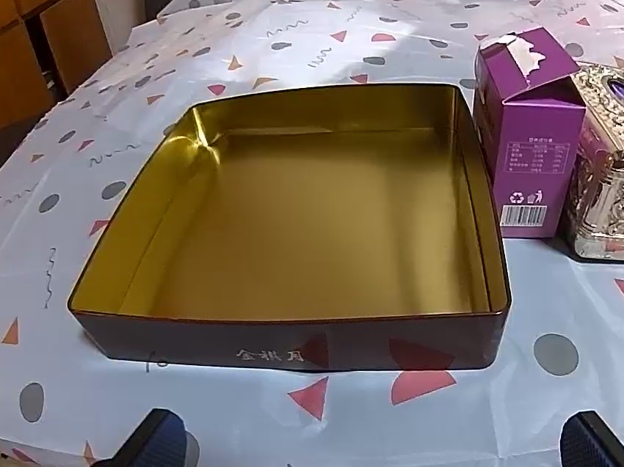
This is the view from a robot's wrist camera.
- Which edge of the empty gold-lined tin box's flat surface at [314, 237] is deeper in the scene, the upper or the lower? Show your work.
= Normal (right, down, forward): x=-0.15, y=-0.72, z=-0.67
Result: Upper.
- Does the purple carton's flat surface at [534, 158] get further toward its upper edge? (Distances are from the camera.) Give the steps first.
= Normal (right, down, forward): x=-0.11, y=0.67, z=-0.73
Result: No.
